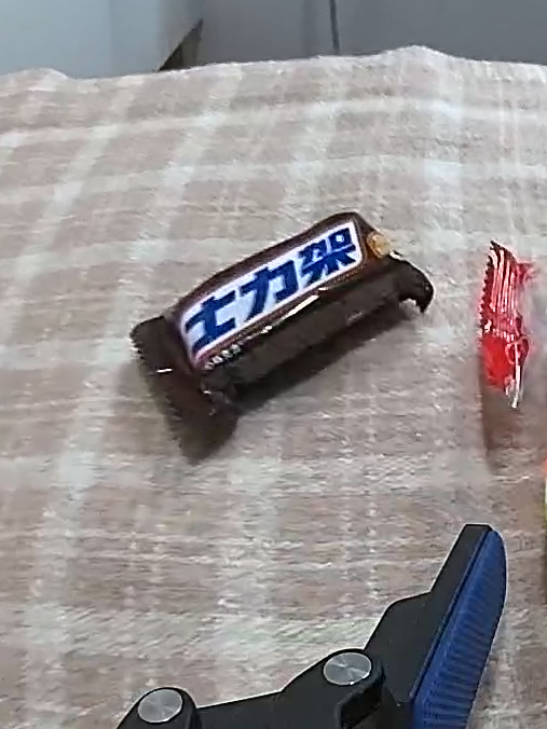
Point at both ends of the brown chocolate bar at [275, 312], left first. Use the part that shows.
[153, 396] and [403, 235]

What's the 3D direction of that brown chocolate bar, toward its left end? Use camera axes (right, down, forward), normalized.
x=-0.84, y=0.53, z=-0.12

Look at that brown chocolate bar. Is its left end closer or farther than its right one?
closer

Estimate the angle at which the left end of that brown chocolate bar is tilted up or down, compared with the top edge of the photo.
33° down

